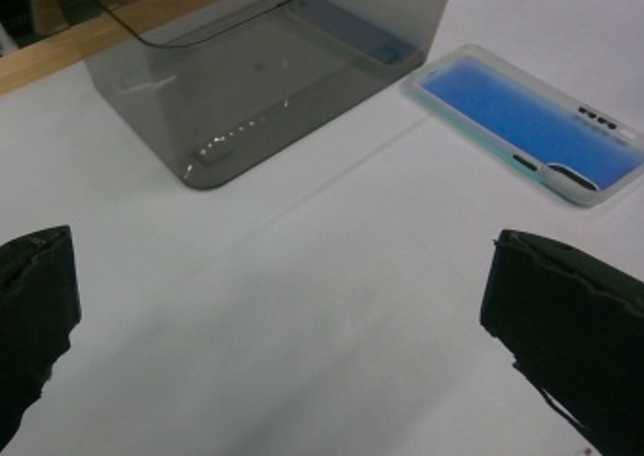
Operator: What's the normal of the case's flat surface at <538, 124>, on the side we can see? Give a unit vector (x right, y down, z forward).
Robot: [0.10, -0.57, -0.82]
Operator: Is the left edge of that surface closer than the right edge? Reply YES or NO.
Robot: YES
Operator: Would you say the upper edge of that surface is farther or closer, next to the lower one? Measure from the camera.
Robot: farther
